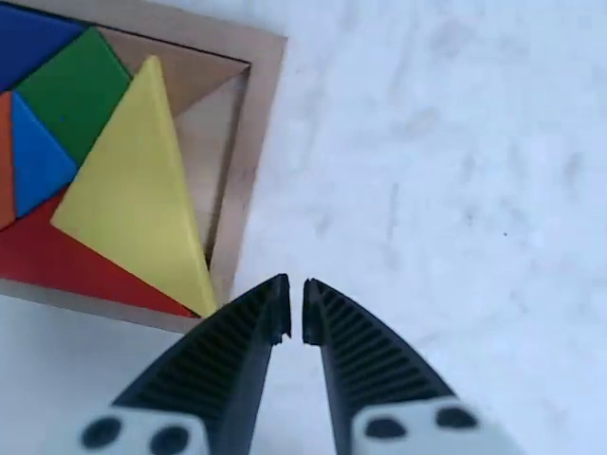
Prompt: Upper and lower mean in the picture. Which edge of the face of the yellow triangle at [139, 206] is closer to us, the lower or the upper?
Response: upper

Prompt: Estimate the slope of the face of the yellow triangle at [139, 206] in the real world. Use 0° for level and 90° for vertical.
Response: 4 deg

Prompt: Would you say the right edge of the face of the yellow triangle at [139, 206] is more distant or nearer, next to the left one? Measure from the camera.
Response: nearer

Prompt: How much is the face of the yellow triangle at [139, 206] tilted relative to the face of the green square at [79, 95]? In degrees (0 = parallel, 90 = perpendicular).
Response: 4 deg

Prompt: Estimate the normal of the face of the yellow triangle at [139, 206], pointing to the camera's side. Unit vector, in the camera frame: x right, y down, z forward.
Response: [-0.13, 0.44, -0.89]

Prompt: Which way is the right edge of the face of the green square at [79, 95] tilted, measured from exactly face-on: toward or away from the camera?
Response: toward

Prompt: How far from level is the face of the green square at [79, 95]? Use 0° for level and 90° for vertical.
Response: 2 deg

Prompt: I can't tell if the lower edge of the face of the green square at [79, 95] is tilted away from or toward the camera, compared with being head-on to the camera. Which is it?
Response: away

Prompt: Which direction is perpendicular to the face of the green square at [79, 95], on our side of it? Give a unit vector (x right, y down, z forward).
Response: [-0.08, 0.39, -0.91]

